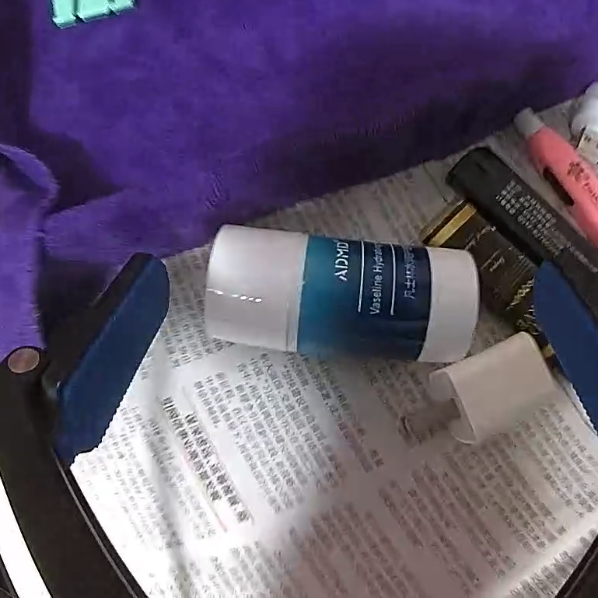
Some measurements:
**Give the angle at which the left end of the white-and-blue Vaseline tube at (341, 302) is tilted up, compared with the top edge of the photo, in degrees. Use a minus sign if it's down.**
8

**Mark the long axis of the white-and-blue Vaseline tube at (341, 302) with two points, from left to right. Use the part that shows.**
(204, 278) and (478, 316)

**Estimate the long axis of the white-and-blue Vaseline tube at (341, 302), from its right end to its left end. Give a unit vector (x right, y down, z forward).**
x=-0.99, y=-0.15, z=0.04

